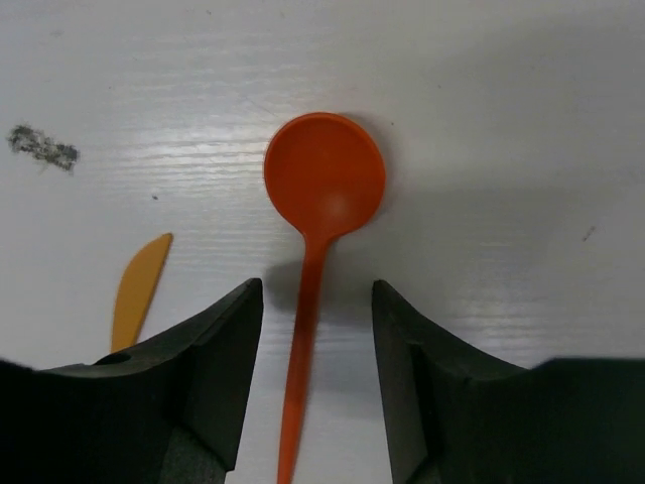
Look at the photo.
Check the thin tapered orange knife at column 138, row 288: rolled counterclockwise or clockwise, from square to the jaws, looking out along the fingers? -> clockwise
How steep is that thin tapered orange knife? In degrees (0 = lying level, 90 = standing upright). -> 0°
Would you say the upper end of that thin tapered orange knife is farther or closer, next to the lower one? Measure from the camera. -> closer
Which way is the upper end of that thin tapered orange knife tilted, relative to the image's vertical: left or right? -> right
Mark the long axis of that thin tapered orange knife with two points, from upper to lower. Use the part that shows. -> column 158, row 229 and column 117, row 352
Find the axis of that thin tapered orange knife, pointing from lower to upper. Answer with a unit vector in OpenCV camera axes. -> x=0.42, y=-0.86, z=-0.29
